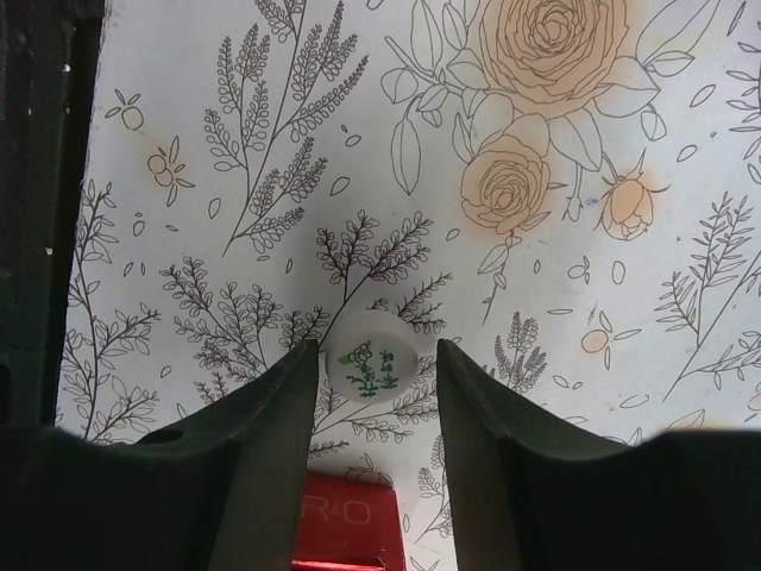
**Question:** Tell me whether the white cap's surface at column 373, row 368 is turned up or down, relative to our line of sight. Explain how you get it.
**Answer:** Normal (right, down, forward): (0.07, 0.43, -0.90)
Result: down

